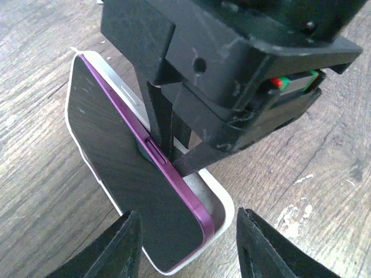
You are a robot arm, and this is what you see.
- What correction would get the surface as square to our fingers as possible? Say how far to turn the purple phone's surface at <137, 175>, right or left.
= Turn it 43 degrees right
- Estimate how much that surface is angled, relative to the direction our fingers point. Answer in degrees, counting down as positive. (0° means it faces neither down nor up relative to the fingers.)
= -6
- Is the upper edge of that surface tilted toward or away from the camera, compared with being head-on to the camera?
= Toward
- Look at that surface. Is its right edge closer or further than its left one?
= Closer
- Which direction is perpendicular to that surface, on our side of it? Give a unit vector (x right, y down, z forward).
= (-0.69, 0.24, -0.68)
